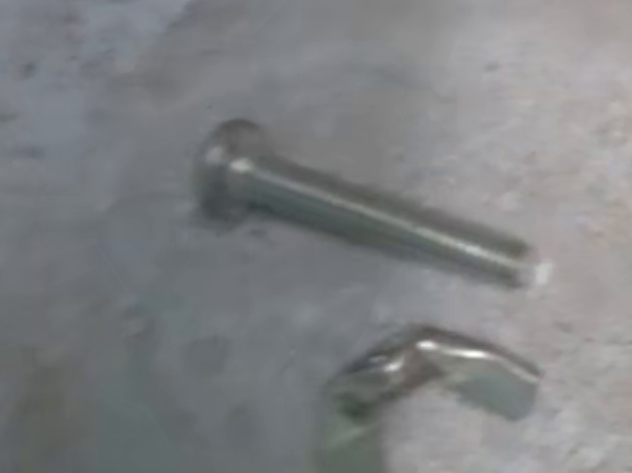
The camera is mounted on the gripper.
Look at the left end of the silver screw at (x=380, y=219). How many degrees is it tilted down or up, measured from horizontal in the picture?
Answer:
19 degrees up
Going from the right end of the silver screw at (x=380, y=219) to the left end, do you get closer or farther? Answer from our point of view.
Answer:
farther
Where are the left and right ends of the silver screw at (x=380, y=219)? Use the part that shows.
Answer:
(x=196, y=158) and (x=538, y=272)
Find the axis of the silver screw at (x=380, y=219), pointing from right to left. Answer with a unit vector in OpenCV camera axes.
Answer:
x=-0.80, y=-0.27, z=0.54
